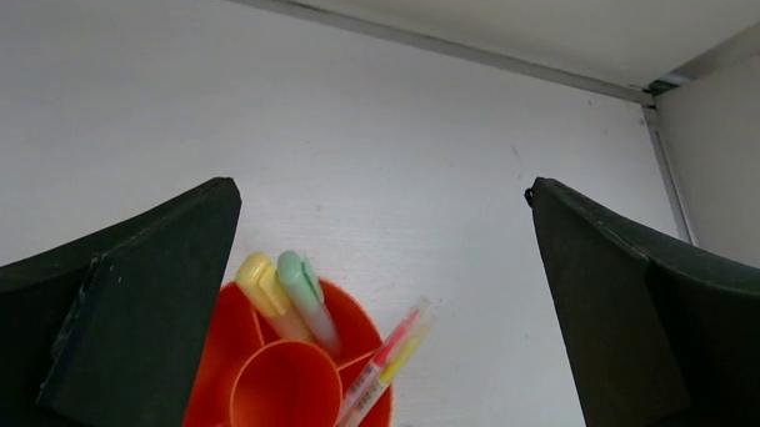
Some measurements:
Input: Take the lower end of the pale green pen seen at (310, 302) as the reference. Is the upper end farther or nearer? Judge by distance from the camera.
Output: Nearer
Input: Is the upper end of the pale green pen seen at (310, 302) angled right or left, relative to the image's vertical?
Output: Left
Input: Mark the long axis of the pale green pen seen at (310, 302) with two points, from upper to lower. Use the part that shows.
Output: (286, 251) and (336, 356)
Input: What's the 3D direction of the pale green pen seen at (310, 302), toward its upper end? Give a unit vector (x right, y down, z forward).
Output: [-0.22, -0.71, -0.67]
